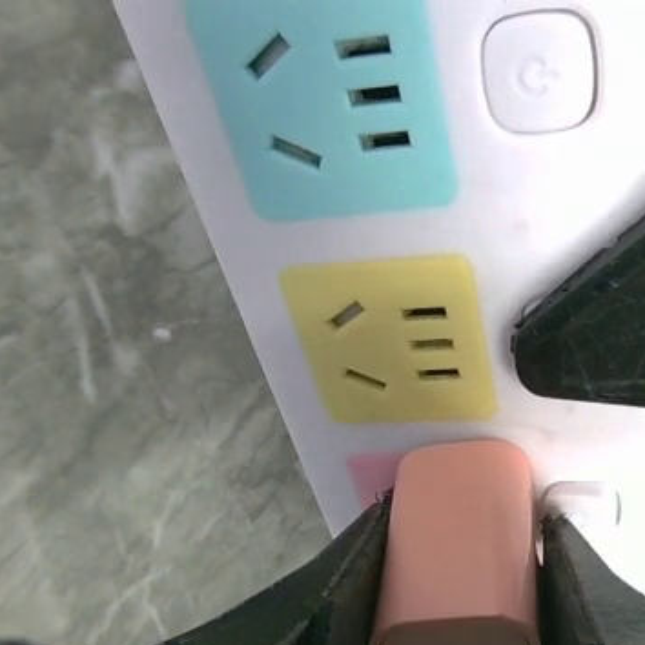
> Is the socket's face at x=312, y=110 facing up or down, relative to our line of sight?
down
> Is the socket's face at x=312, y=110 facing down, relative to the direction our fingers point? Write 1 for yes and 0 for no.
0
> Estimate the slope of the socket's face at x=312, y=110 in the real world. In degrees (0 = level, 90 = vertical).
51°
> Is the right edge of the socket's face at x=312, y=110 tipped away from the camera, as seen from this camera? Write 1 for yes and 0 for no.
0
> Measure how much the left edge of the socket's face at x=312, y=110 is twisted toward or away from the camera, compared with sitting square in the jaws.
away from the camera by 6°
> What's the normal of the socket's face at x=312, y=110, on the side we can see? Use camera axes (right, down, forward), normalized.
x=-0.31, y=0.51, z=-0.80
